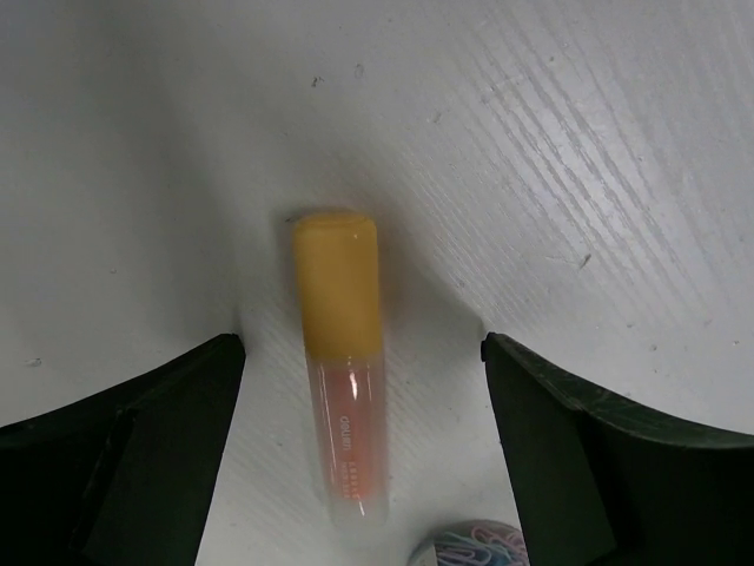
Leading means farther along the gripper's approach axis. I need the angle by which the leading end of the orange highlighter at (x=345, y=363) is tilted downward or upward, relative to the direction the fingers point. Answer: up by 67 deg
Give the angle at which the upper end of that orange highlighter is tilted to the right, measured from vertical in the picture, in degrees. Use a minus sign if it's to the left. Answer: -6
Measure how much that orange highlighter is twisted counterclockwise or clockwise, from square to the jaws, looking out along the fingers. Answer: CCW by 2 deg
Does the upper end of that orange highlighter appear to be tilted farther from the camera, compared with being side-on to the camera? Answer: no
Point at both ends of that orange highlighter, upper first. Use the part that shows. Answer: (x=329, y=212) and (x=362, y=527)
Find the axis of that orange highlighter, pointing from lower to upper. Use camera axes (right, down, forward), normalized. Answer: [-0.05, -0.89, -0.45]
